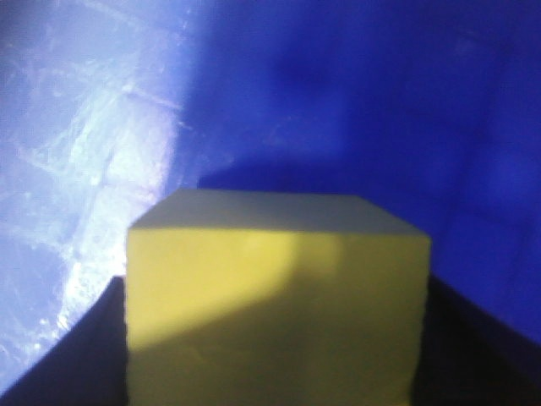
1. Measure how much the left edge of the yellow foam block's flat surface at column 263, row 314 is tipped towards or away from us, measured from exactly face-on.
2 deg towards
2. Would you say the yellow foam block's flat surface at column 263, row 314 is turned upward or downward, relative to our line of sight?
Down
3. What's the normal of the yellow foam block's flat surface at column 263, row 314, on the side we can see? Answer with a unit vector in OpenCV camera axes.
[0.05, 0.10, -0.99]
